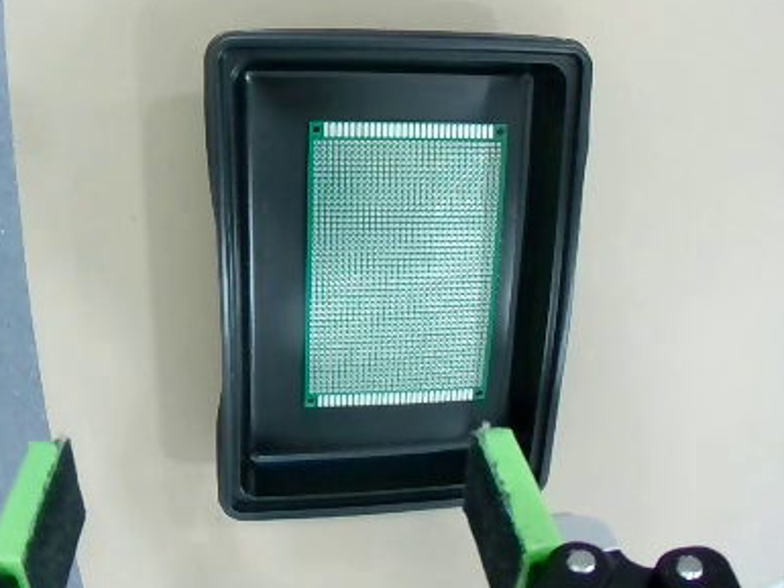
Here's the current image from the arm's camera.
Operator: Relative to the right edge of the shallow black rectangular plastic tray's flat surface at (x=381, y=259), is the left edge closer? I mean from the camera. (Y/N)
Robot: Y
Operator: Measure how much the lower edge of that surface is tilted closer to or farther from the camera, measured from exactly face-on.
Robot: farther from the camera by 17 deg
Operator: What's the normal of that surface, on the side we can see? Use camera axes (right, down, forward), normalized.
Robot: [0.21, 0.33, -0.92]
